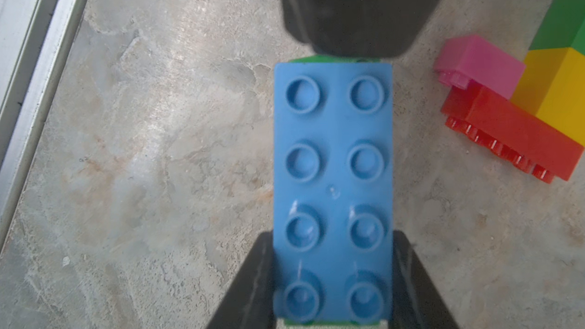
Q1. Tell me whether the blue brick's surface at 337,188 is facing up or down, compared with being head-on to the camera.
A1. Down

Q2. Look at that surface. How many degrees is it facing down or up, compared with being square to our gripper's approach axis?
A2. 31 degrees up

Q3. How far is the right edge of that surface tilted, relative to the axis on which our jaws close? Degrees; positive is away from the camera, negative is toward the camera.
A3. -4

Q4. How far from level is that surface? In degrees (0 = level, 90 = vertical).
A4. 10 degrees

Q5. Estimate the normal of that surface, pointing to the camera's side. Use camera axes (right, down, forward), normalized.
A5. x=-0.18, y=0.20, z=-0.96

